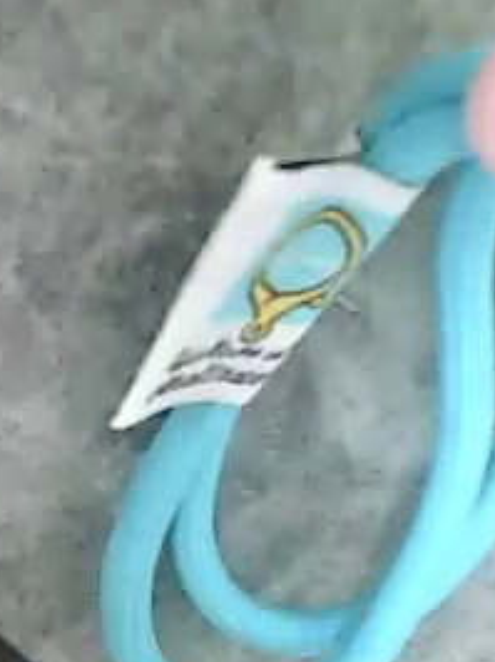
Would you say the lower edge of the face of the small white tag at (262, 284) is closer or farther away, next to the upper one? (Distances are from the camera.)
Farther away.
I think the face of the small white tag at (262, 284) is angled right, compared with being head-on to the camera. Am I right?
Yes.
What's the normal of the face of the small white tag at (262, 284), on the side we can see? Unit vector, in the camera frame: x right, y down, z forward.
(0.37, 0.66, -0.65)
